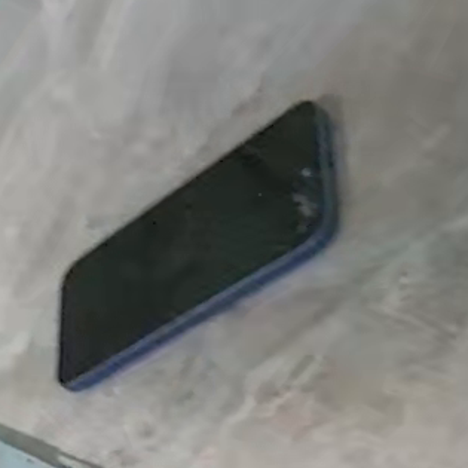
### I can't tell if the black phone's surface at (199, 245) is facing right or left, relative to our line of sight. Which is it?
left

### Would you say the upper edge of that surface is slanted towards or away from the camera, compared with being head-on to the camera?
away from the camera

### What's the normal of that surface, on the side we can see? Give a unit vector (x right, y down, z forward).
x=-0.65, y=-0.49, z=-0.59

